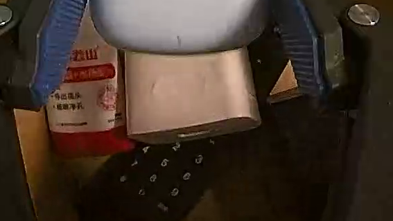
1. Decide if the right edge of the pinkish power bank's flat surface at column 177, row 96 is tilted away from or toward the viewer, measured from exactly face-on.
Toward the viewer.
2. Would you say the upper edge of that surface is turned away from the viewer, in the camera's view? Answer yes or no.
Yes.
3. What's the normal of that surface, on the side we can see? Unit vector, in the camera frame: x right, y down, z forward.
x=-0.37, y=-0.14, z=-0.92
